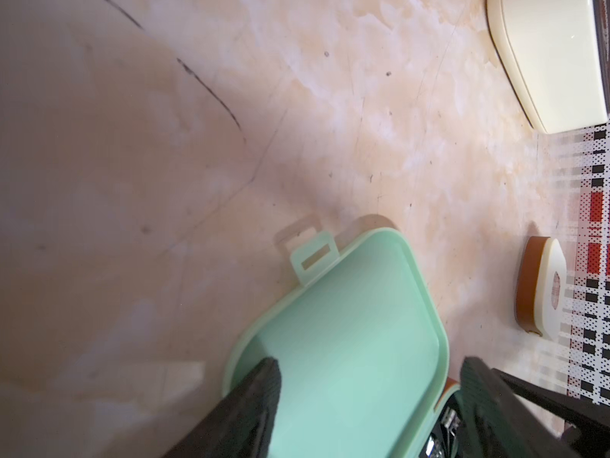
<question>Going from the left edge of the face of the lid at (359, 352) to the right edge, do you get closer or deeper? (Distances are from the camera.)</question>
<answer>deeper</answer>
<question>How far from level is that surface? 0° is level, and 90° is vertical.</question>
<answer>2°</answer>
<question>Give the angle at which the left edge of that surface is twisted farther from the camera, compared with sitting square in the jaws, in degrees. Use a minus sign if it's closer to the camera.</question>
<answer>-43</answer>
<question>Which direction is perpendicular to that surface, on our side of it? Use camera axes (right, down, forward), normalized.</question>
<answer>[0.49, 0.01, -0.87]</answer>
